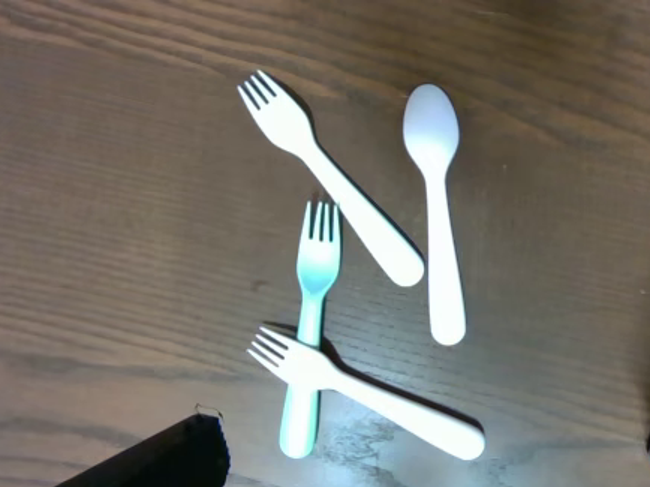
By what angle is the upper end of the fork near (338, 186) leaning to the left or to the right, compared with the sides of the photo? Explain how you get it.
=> Ends: upper (248, 77); lower (418, 281)
Result: 40° left
